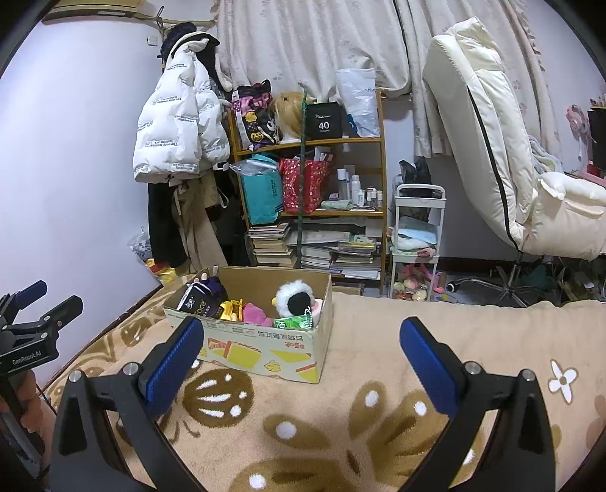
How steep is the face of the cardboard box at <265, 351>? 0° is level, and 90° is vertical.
88 degrees
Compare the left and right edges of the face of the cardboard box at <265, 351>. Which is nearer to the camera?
right
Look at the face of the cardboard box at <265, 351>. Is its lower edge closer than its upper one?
nope
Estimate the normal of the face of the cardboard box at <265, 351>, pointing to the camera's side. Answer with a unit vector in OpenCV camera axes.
[-0.21, 0.40, -0.89]
